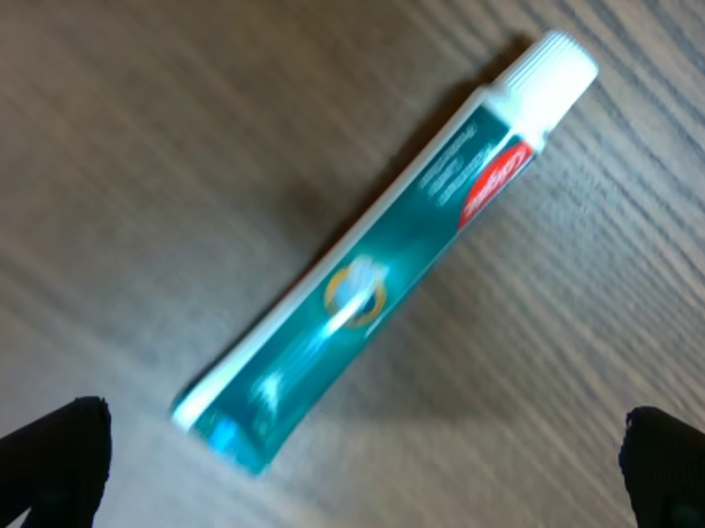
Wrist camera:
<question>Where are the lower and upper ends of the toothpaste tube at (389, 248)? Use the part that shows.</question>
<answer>(205, 452) and (575, 42)</answer>
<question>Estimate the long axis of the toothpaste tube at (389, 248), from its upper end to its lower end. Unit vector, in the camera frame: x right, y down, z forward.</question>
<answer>x=-0.63, y=0.71, z=0.33</answer>
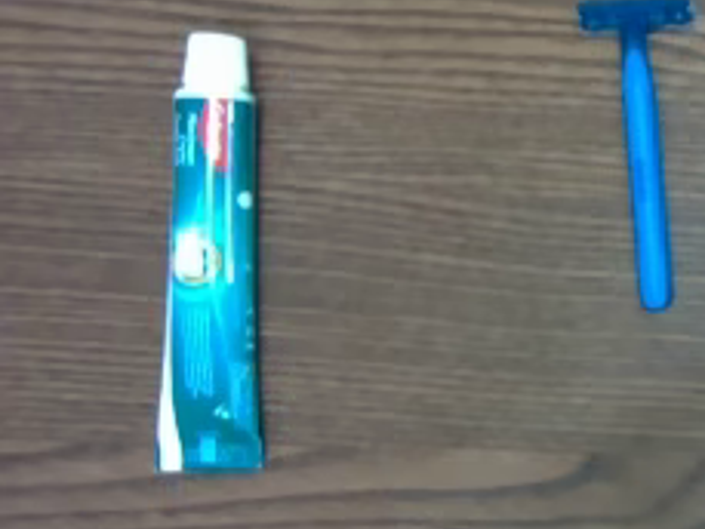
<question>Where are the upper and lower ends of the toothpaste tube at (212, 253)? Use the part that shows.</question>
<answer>(212, 33) and (213, 473)</answer>
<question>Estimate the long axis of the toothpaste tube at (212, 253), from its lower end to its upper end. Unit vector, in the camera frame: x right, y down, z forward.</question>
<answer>x=-0.01, y=-1.00, z=0.01</answer>
